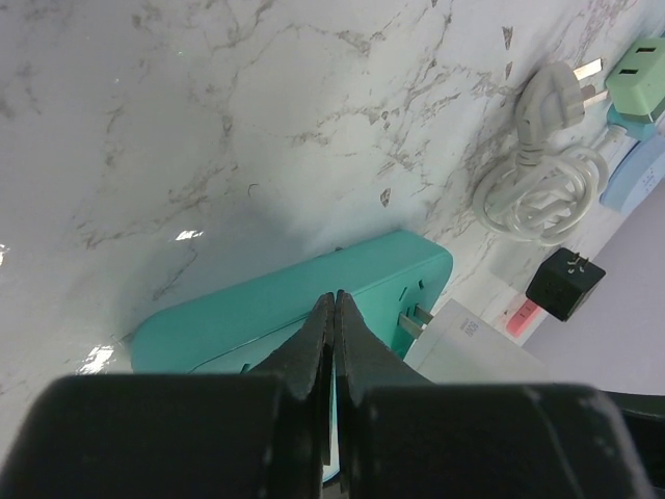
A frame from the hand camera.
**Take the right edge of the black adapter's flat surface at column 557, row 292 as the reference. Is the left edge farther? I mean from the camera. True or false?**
true

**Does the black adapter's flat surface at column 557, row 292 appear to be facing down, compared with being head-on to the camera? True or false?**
true

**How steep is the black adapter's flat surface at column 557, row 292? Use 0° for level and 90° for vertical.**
89°

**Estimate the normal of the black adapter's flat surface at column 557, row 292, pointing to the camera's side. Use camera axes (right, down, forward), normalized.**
(-0.76, 0.36, -0.54)

